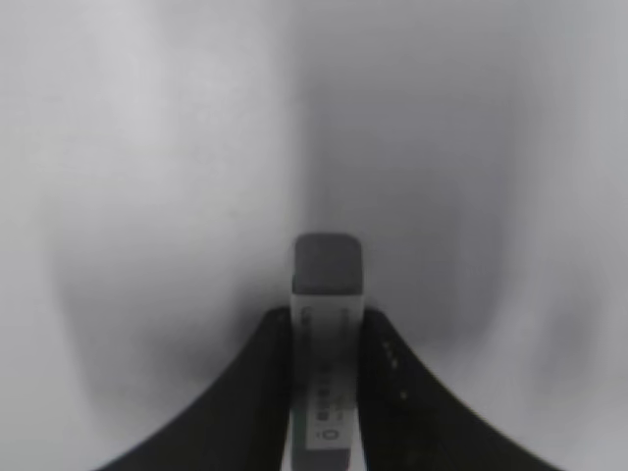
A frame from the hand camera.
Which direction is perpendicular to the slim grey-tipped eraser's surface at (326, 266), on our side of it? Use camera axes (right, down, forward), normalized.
[-0.11, -0.45, -0.89]
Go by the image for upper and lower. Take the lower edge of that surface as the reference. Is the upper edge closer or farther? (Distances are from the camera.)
farther
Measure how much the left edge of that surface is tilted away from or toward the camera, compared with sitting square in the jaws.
6° away
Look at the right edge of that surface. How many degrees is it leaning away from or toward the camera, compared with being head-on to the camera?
5° toward
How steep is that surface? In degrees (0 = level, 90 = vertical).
54°
